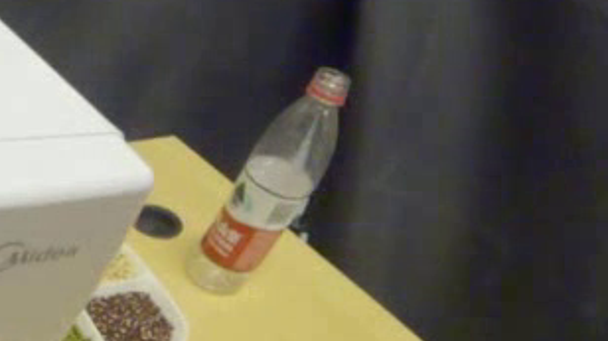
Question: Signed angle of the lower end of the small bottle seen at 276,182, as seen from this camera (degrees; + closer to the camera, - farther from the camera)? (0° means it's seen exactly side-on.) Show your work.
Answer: Ends: lower 203,288; upper 335,70
Axis, upper to lower (right, down, forward): [-0.44, 0.82, 0.35]
Result: -24

